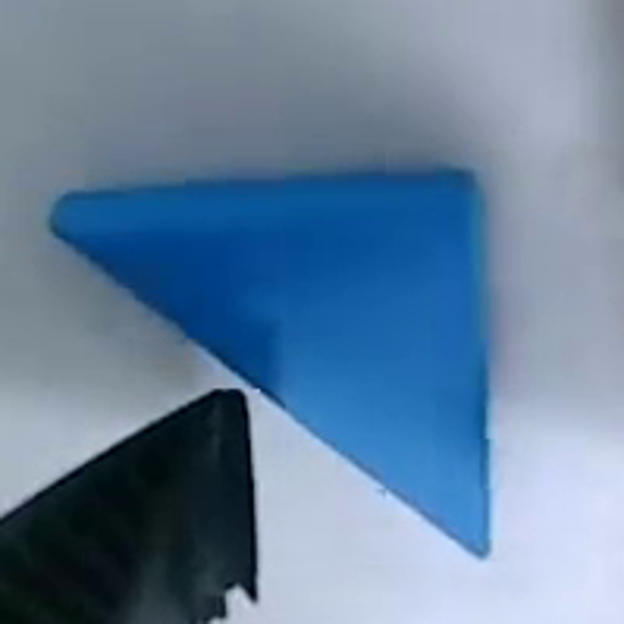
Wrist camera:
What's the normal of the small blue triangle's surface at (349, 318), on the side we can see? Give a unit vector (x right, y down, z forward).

x=0.01, y=0.43, z=-0.90

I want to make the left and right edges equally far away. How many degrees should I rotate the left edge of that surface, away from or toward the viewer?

Turn it 2 deg away from the viewer

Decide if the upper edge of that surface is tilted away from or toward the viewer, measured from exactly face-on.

Toward

